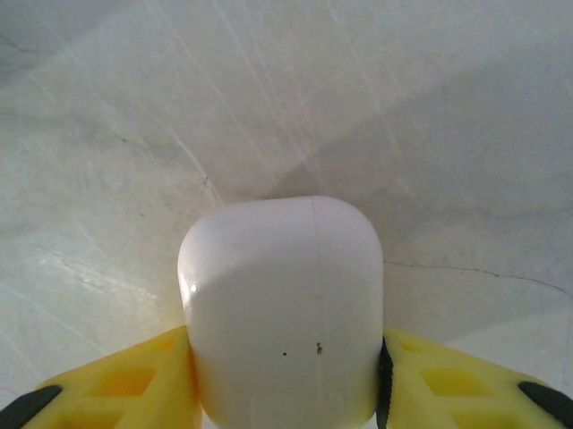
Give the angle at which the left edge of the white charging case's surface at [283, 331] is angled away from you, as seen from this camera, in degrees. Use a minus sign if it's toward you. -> 2
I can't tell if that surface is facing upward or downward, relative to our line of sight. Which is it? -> down
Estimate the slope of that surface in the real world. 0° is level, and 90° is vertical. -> 7 deg
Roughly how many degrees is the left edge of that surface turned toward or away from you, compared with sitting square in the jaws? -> away by 1 deg
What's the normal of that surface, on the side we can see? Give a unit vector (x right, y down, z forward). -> [-0.02, 0.15, -0.99]
